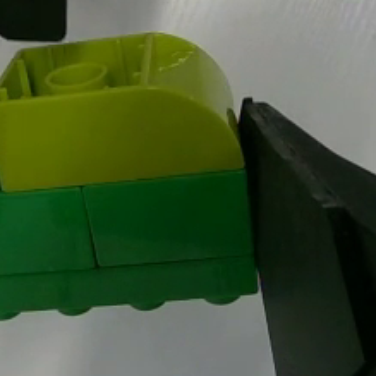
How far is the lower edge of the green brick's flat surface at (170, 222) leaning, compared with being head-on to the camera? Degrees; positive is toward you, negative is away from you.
-34

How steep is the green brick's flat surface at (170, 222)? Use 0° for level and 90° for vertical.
16 deg.

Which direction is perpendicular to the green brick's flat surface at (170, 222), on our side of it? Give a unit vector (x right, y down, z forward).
(0.04, 0.52, -0.86)

